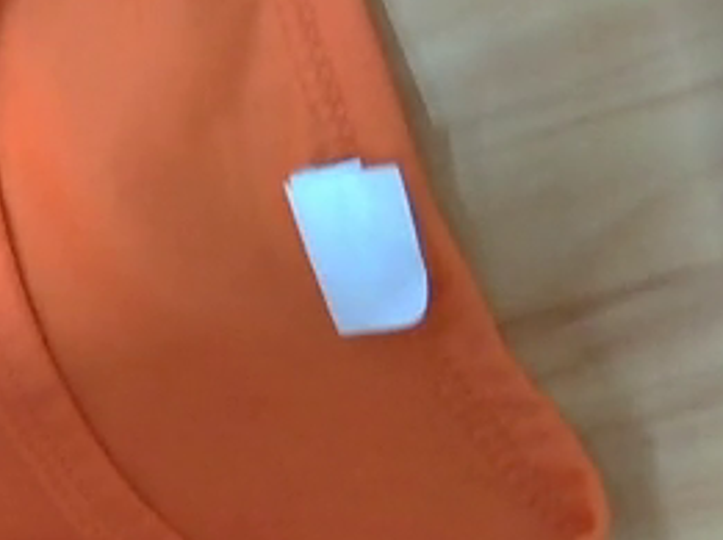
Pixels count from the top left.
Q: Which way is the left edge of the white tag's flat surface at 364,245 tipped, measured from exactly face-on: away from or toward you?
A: away from me
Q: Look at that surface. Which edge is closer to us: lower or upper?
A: the upper edge
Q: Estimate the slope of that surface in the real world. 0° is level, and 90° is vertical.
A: 2°
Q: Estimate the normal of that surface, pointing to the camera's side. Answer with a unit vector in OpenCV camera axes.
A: x=-0.23, y=0.35, z=-0.91
